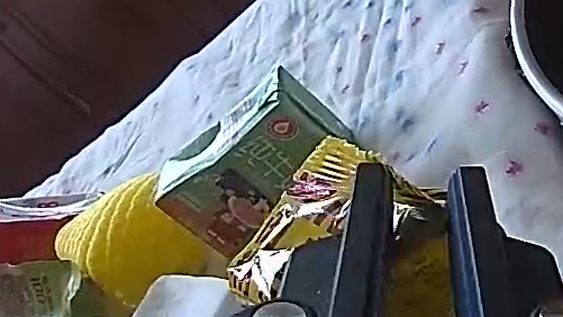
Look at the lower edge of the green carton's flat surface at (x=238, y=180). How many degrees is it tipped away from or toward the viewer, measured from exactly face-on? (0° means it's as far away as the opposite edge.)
Away by 38°
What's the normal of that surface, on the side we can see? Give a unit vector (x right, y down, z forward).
[-0.02, 0.59, -0.81]
